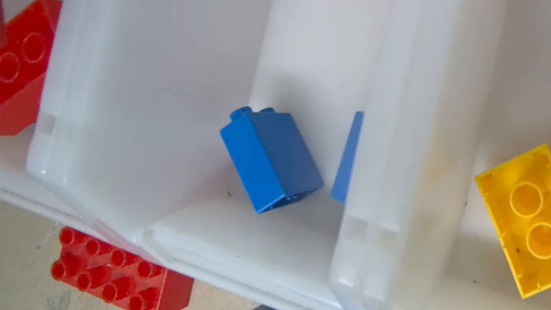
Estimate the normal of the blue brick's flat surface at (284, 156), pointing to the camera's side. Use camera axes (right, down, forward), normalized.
(0.66, -0.42, -0.63)
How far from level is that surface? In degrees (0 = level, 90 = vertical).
84 degrees
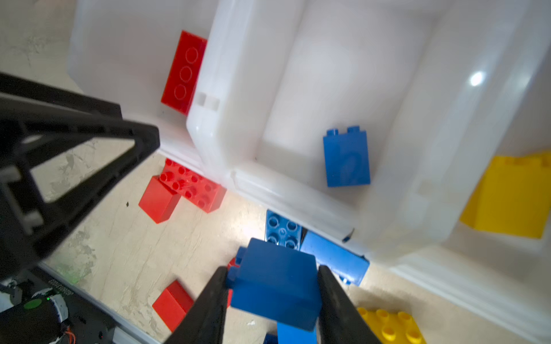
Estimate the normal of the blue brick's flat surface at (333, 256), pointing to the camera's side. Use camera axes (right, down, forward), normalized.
(-0.22, 0.09, -0.97)
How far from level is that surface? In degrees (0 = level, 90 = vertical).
2 degrees
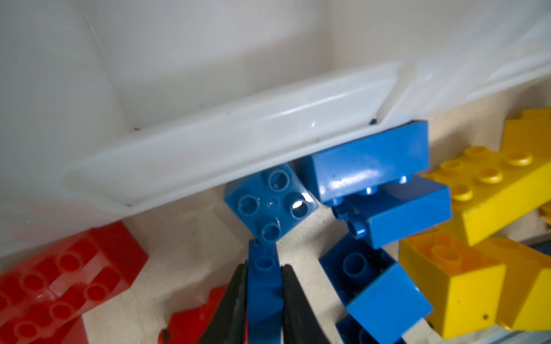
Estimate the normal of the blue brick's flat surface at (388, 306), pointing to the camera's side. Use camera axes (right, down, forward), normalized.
(0.16, 0.23, -0.96)
